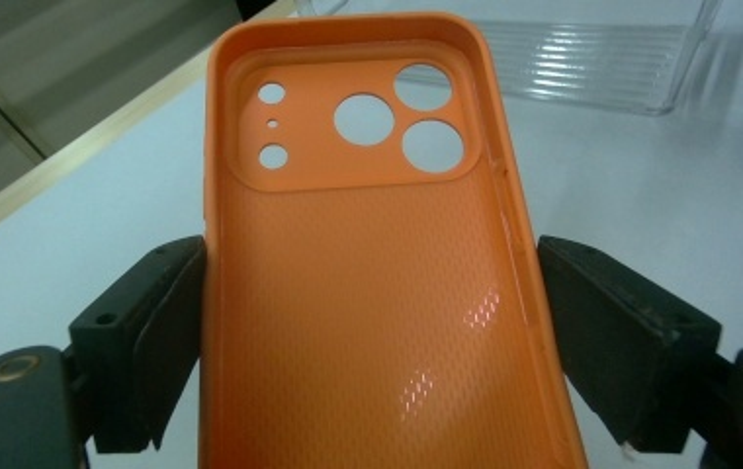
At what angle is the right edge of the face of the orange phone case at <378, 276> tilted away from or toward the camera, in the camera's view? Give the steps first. Normal (right, down, forward): [0.10, -0.33, -0.94]
Result: 7° away.
